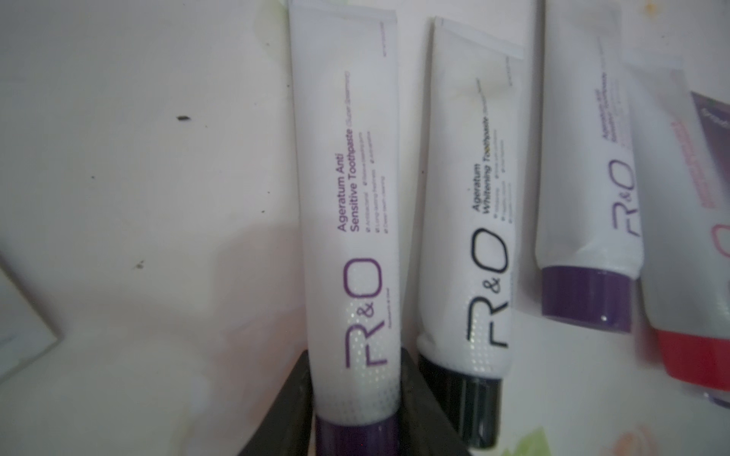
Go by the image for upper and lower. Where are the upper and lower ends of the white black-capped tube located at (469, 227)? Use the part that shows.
(481, 7) and (457, 445)
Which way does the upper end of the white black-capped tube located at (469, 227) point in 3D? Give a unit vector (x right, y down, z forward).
[0.17, -0.95, 0.26]
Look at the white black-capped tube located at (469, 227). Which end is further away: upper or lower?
The upper end.
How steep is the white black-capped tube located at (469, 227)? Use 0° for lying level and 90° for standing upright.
8 degrees.
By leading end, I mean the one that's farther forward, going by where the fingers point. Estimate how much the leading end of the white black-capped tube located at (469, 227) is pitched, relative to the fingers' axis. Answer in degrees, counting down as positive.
-47
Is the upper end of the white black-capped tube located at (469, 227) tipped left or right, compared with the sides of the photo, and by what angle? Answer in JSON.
{"direction": "right", "degrees": 3}
